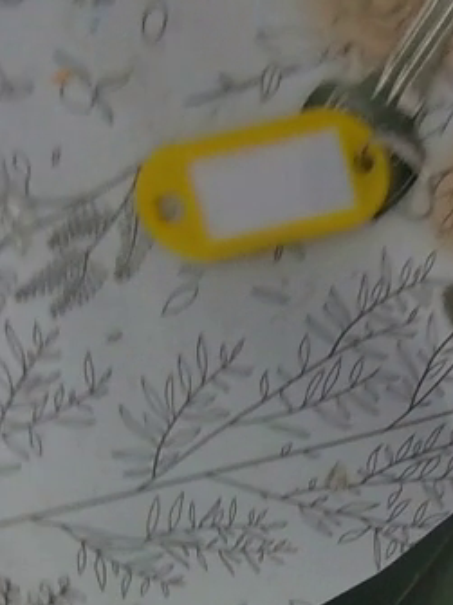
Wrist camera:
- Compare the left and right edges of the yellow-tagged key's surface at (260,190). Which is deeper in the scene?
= The left edge.
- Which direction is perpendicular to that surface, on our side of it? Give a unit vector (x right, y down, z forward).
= (-0.39, 0.11, -0.91)
